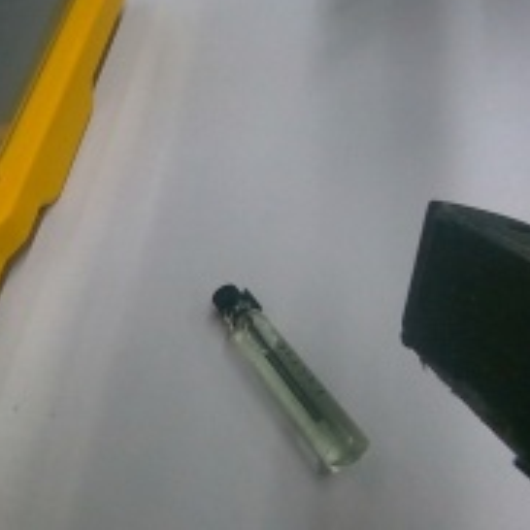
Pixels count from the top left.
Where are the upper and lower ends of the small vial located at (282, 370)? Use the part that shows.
(219, 289) and (353, 462)
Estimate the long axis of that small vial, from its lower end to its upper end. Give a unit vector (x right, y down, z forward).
(-0.56, -0.67, 0.49)
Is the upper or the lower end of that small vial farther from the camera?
The upper end.
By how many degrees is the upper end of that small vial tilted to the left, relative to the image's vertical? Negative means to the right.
38
